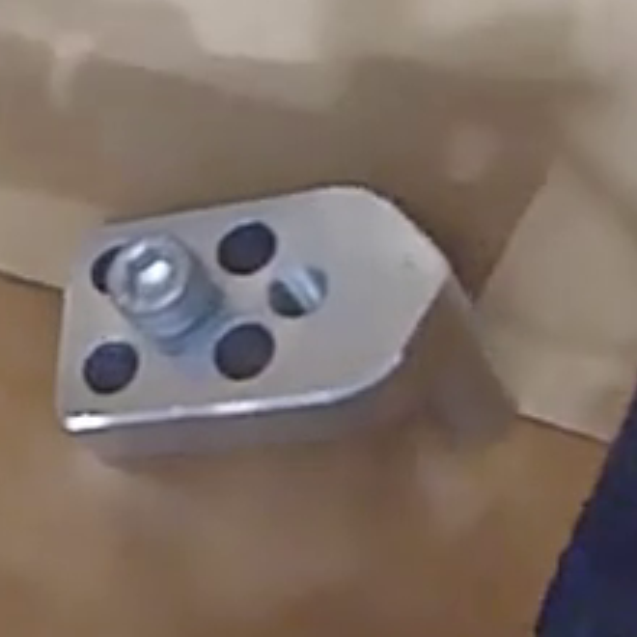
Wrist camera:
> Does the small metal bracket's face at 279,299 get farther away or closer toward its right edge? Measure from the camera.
Closer
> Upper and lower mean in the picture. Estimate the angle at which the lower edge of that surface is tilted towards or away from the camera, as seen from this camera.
20 deg towards
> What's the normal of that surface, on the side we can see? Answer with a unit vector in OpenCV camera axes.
[-0.25, -0.31, -0.92]
